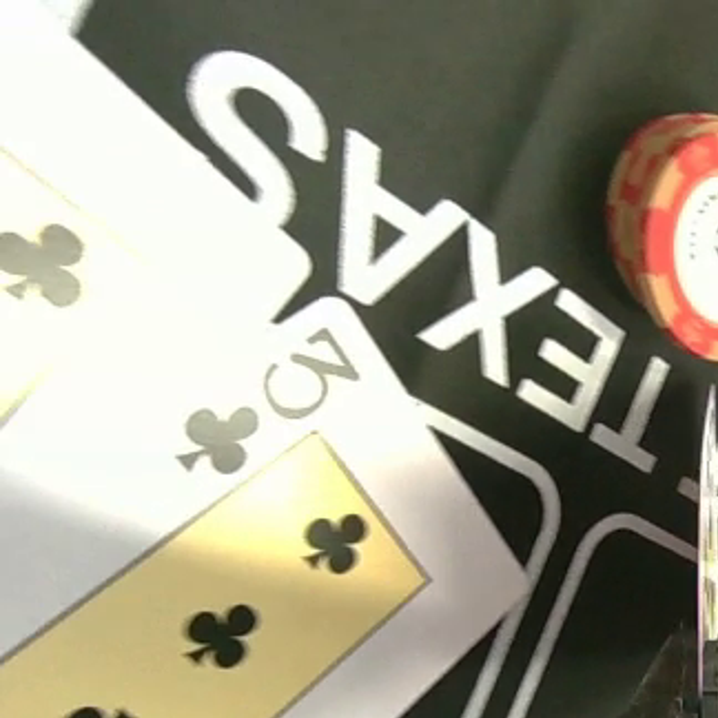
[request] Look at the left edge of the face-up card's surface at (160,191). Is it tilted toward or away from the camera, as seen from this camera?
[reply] Toward.
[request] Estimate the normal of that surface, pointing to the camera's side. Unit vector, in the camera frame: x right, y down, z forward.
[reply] x=0.41, y=0.04, z=-0.91
